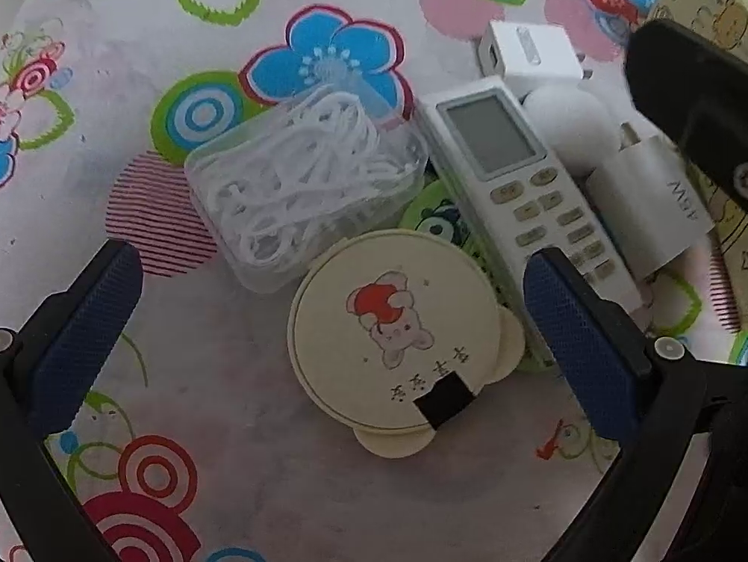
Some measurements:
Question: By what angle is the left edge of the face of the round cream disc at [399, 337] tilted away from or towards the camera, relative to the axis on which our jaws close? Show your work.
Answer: Normal (right, down, forward): [0.02, -0.16, -0.99]
Line between the fingertips: [0.99, -0.02, 0.11]
Result: 5° away from the camera

